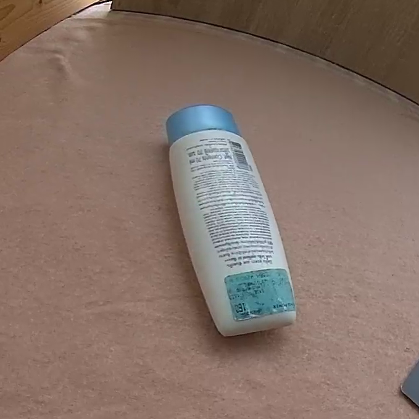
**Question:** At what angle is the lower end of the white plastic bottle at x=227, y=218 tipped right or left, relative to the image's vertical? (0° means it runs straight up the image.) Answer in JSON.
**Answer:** {"direction": "right", "degrees": 16}

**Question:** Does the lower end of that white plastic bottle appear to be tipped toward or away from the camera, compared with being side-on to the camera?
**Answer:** toward

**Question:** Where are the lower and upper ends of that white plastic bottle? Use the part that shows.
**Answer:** x=260, y=334 and x=195, y=104

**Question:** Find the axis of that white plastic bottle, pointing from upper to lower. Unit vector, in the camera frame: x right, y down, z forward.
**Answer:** (0.21, 0.80, -0.57)

